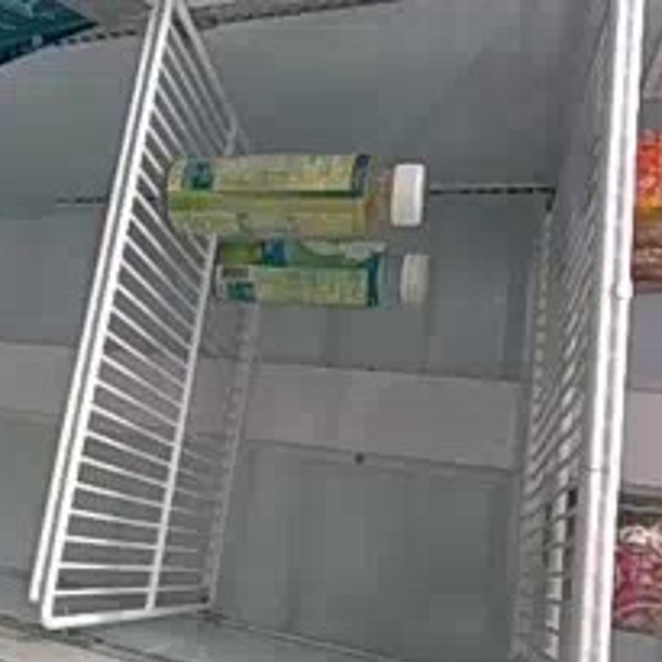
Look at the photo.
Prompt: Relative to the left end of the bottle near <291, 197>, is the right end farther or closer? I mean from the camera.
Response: closer

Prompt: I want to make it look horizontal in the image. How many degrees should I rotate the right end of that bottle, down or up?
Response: turn it 1 degree up

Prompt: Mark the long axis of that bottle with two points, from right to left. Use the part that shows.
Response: <424, 200> and <166, 196>

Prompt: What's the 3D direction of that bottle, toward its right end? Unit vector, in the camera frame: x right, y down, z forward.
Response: (0.99, 0.09, -0.13)

